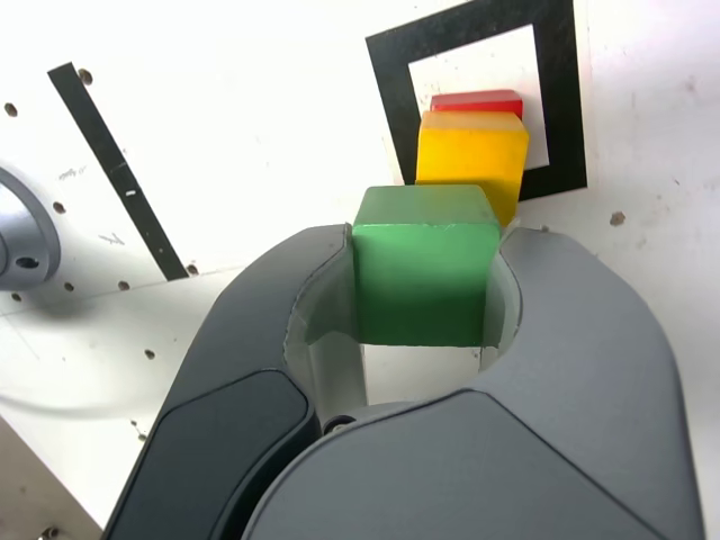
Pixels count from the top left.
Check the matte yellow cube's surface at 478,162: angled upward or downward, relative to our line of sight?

Down

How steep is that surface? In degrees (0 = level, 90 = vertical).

6°

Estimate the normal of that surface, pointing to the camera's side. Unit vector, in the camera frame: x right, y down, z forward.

[-0.17, 0.39, -0.91]

